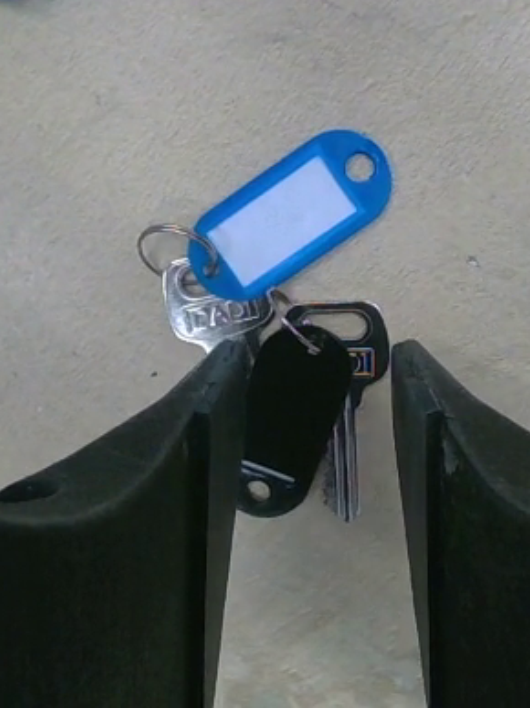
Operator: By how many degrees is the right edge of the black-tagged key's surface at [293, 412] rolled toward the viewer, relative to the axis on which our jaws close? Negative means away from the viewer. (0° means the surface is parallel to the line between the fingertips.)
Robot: 2
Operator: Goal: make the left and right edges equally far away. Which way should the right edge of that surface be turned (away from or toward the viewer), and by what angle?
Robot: turn it away from the viewer by 5°
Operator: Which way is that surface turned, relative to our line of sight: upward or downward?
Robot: downward
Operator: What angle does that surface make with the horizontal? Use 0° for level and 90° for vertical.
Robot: 3°
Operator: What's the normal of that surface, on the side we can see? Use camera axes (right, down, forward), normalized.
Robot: (-0.12, 0.22, -0.97)
